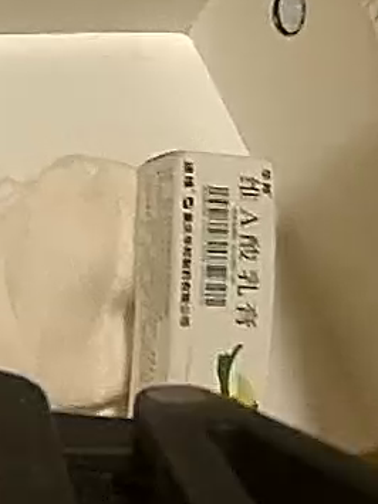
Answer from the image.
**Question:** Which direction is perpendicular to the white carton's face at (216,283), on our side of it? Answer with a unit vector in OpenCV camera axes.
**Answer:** (0.49, -0.08, -0.87)

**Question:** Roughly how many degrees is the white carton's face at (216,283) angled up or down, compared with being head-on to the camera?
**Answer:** 4° up

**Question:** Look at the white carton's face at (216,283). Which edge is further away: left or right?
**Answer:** right

